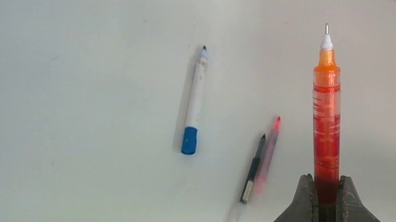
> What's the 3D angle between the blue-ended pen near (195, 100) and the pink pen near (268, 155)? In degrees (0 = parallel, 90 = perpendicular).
13 deg
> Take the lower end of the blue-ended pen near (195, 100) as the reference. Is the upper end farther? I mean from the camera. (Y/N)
Y
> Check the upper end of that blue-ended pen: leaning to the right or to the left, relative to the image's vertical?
to the right
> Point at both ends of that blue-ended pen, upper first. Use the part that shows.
(204, 46) and (187, 154)
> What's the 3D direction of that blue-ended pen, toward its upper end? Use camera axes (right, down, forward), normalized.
x=0.14, y=-0.86, z=0.50
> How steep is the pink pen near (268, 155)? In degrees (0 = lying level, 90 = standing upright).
1 deg
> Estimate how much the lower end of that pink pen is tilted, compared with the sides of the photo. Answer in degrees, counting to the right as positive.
-16
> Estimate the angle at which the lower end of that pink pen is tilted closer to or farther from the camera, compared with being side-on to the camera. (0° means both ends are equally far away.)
closer to the camera by 27 deg
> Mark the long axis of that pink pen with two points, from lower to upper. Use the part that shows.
(256, 194) and (279, 116)
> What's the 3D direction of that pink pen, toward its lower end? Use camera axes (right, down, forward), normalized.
x=-0.35, y=0.80, z=-0.49
